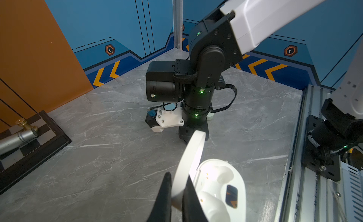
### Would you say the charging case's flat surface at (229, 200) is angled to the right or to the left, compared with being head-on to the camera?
right

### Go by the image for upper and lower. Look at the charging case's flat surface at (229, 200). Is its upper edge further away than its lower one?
yep

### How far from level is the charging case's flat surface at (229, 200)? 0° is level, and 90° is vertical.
16 deg

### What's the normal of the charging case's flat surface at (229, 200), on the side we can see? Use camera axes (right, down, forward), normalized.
x=0.22, y=-0.79, z=-0.57

